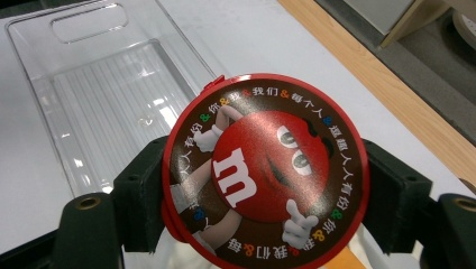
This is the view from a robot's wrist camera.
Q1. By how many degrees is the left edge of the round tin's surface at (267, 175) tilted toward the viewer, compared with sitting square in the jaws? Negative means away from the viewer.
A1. -1

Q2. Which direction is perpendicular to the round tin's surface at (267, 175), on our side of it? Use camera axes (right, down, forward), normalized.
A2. [0.00, -0.22, -0.97]

